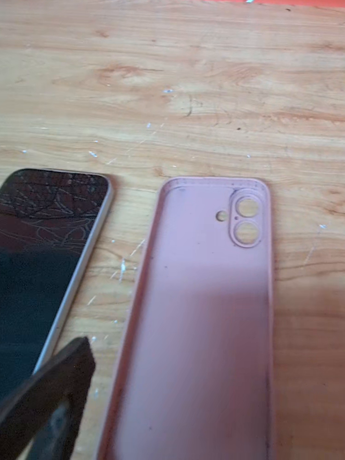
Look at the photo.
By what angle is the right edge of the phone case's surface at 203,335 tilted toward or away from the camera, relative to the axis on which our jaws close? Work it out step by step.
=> Normal (right, down, forward): [-0.14, -0.48, -0.87]
Line between the fingertips: [0.98, 0.01, -0.20]
Result: away from the camera by 2 deg
